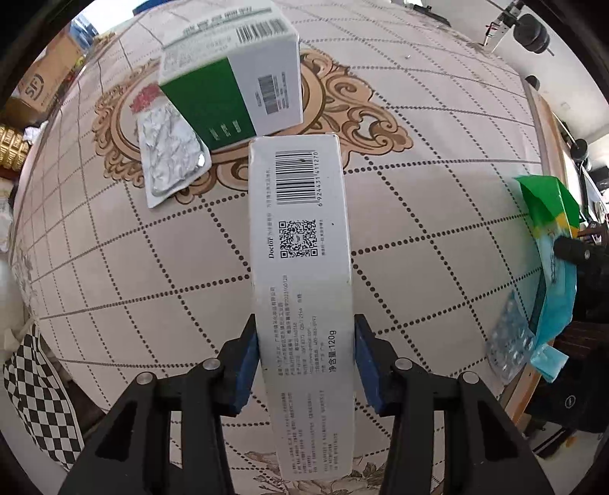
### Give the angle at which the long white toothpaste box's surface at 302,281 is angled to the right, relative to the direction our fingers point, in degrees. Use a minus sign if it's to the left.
1

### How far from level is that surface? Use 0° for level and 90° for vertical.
3°

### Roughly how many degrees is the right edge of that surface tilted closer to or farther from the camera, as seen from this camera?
1° farther

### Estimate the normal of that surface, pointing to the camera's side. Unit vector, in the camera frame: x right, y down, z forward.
(0.03, -0.11, -0.99)

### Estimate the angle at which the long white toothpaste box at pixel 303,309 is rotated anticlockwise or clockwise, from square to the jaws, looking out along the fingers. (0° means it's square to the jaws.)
4° anticlockwise

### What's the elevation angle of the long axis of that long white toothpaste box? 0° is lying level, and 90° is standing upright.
1°

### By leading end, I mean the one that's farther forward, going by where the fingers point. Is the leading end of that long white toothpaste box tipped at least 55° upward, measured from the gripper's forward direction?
yes

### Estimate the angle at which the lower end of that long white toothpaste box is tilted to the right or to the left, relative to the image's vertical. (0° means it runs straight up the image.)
3° right

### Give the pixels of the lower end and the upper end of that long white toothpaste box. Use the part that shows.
314,479 and 294,134

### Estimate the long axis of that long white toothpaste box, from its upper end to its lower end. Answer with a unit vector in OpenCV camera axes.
(0.06, 0.99, -0.10)

